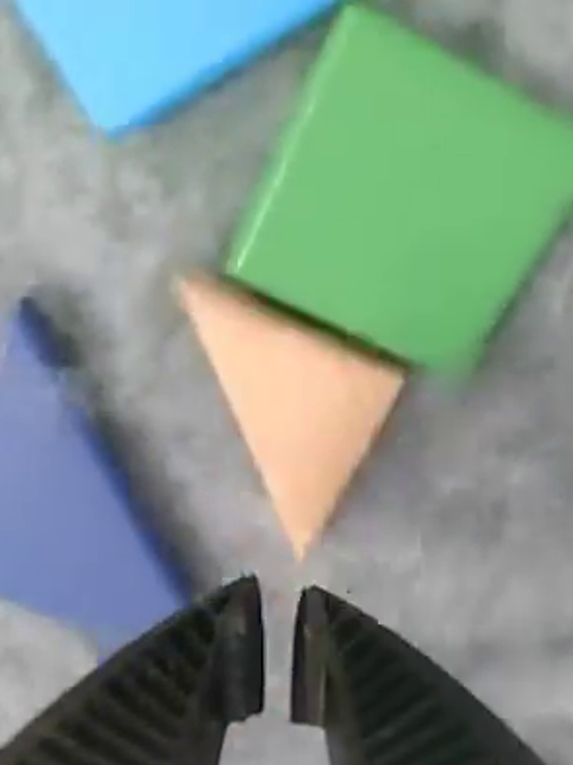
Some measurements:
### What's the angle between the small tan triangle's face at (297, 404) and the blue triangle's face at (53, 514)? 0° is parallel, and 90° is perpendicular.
3 degrees.

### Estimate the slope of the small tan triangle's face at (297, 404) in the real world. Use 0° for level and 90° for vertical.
1 degree.

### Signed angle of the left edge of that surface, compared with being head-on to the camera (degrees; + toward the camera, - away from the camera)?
-3

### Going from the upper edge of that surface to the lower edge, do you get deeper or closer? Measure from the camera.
Deeper.

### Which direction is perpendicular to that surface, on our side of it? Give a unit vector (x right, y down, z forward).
x=-0.05, y=0.40, z=-0.92

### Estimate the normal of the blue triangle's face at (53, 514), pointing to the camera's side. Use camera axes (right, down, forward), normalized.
x=-0.04, y=0.36, z=-0.93

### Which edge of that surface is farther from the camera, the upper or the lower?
The lower edge.

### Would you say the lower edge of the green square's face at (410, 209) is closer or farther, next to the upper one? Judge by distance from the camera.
Farther.

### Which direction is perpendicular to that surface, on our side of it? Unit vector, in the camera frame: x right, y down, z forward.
x=-0.03, y=0.38, z=-0.92

